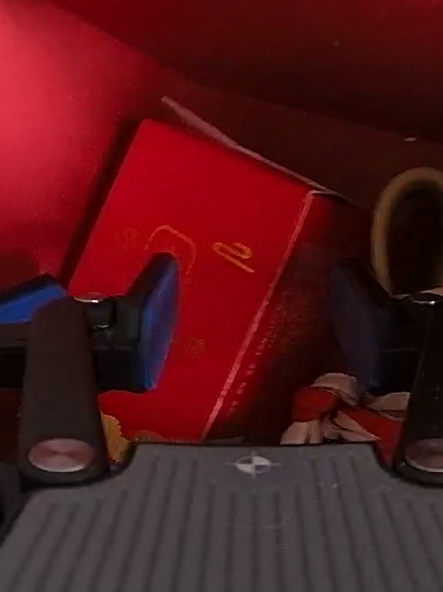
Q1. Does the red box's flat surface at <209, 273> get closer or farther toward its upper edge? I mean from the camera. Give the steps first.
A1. Normal (right, down, forward): x=-0.59, y=-0.10, z=-0.80
Result: farther

